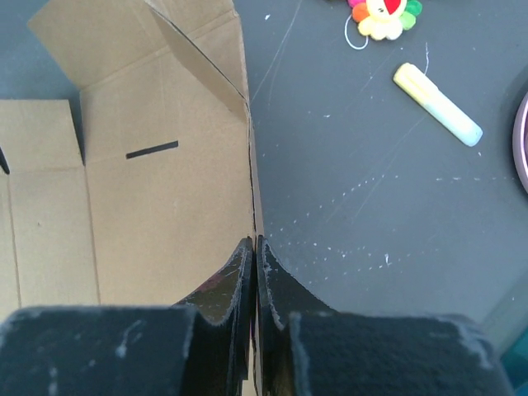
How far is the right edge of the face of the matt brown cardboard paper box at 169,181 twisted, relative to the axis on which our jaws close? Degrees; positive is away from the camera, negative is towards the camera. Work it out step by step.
Normal (right, down, forward): x=-0.53, y=0.02, z=-0.85
Line between the fingertips: x=1.00, y=0.01, z=0.01
Result: -33
